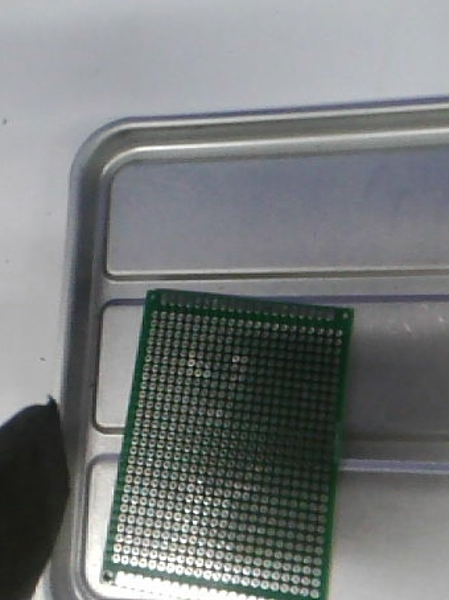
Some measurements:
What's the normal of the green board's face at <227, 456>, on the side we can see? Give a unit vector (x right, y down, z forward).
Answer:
x=-0.22, y=-0.17, z=-0.96
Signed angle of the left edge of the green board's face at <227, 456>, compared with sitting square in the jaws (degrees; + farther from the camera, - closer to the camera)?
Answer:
9
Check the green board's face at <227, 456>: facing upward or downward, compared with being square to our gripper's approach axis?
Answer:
Up.
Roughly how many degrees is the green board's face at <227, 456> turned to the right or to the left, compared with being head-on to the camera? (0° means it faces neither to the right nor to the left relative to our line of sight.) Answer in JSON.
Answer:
{"direction": "left", "degrees": 12}
